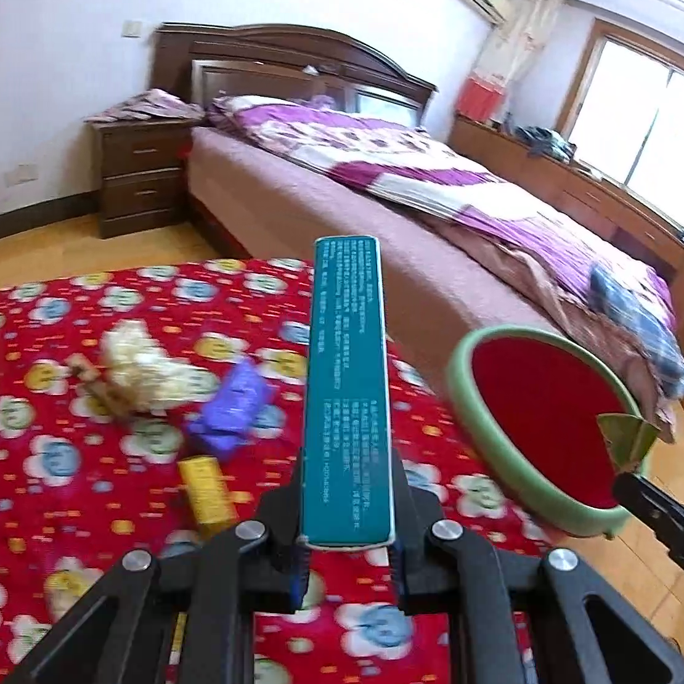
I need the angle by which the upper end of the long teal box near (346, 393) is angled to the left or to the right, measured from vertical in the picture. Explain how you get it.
Ends: upper (347, 235); lower (346, 551)
Result: 0°
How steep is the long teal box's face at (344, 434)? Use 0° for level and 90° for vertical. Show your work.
Normal (right, down, forward): [-0.06, -0.50, -0.86]
Up: [0.22, -0.75, -0.62]
Result: 26°
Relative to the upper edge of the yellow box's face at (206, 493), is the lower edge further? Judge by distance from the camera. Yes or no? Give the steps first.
Normal (right, down, forward): [0.23, -0.78, -0.58]
Result: no
